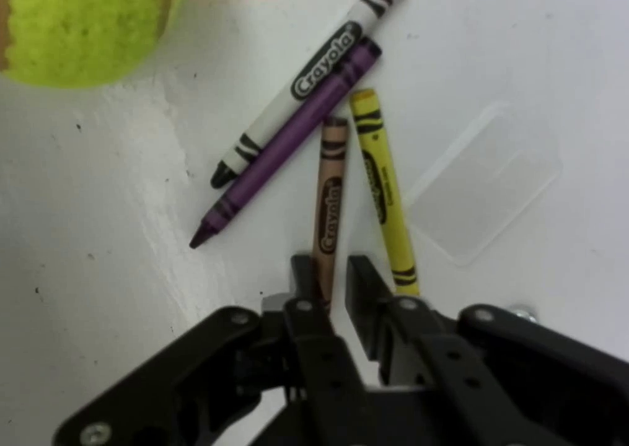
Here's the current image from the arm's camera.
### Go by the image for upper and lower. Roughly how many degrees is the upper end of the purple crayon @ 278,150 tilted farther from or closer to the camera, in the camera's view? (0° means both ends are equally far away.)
Closer by 4°.

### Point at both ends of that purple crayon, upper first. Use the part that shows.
374,42 and 191,248

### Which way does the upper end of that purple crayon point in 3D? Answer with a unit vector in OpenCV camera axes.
(0.68, -0.72, -0.12)

